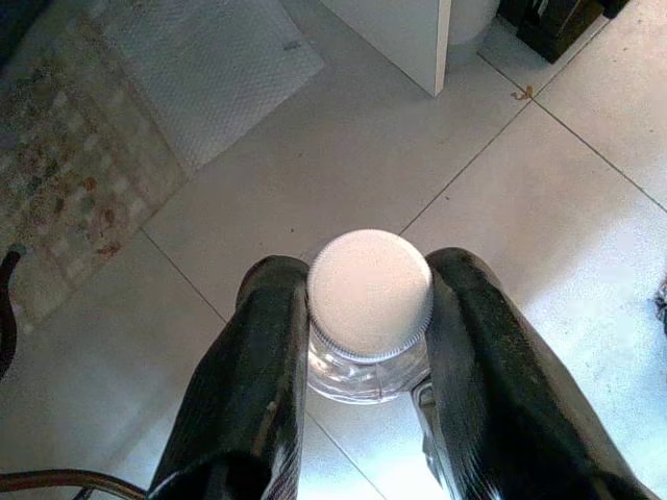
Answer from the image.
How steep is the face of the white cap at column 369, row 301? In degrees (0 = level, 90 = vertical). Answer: 9°.
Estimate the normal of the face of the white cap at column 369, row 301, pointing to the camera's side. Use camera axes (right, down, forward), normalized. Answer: x=-0.14, y=-0.09, z=-0.99
